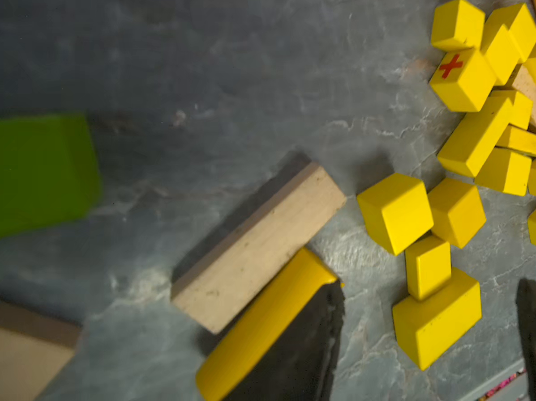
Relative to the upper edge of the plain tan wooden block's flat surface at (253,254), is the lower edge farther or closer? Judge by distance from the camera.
Farther.

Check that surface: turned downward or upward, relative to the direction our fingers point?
Up.

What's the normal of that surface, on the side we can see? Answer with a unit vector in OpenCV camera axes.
x=0.22, y=0.25, z=-0.94

